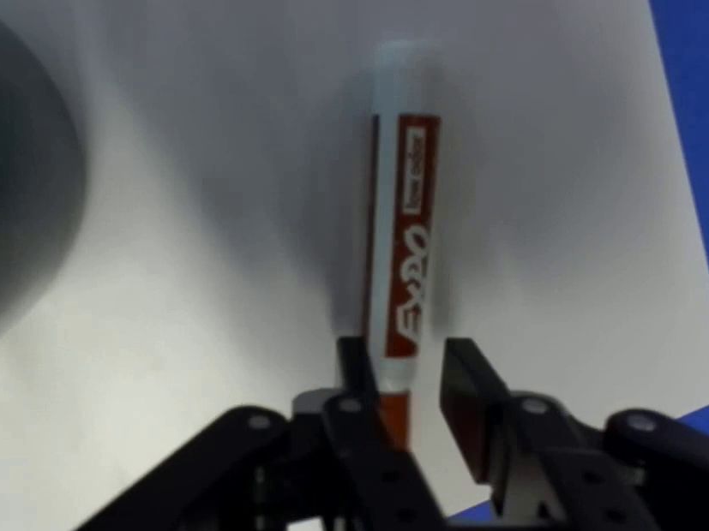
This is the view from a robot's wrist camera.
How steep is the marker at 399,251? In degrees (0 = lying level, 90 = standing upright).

7 degrees

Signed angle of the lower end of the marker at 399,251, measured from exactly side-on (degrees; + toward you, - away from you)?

-3

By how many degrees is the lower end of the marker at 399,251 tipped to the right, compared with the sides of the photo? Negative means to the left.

-4

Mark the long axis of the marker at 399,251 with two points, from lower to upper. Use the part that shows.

387,447 and 412,41

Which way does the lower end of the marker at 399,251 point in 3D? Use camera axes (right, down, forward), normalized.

x=-0.05, y=1.00, z=0.07

